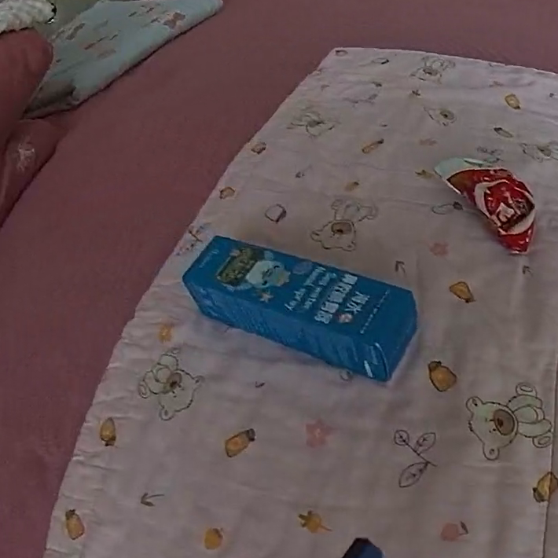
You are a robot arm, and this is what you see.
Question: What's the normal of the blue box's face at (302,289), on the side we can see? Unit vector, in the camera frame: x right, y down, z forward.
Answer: [-0.28, -0.66, -0.70]

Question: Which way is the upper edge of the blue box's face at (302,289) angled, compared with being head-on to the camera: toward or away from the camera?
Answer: away from the camera

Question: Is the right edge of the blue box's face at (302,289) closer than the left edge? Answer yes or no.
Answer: yes

